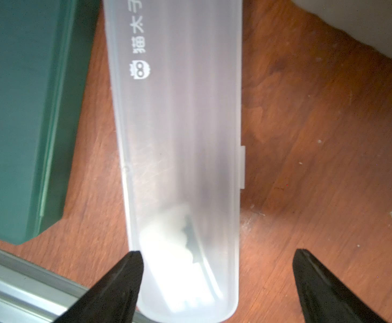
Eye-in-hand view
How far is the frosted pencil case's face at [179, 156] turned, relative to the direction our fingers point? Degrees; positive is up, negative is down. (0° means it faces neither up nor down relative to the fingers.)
15
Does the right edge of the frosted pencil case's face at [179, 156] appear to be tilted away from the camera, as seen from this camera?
nope
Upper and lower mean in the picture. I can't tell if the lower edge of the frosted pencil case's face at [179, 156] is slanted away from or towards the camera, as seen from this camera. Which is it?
away from the camera
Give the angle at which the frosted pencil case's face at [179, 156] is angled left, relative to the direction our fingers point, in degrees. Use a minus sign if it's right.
-1
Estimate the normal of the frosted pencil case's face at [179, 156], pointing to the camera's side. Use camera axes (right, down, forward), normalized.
(-0.13, 0.20, -0.97)
